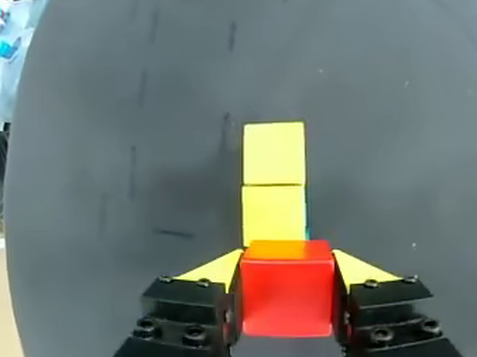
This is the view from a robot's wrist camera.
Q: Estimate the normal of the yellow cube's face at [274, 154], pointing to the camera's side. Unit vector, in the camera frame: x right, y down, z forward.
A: (-0.21, -0.05, -0.98)
